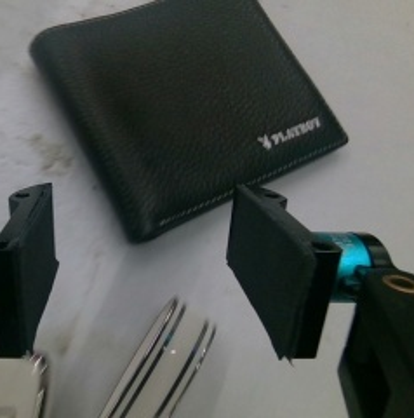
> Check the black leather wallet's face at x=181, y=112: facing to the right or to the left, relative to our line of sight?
right
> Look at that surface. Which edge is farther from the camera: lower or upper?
upper
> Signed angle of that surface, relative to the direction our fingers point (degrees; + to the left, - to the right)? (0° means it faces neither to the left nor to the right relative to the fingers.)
-7
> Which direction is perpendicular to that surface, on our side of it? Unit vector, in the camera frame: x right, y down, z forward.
[0.33, -0.32, -0.89]
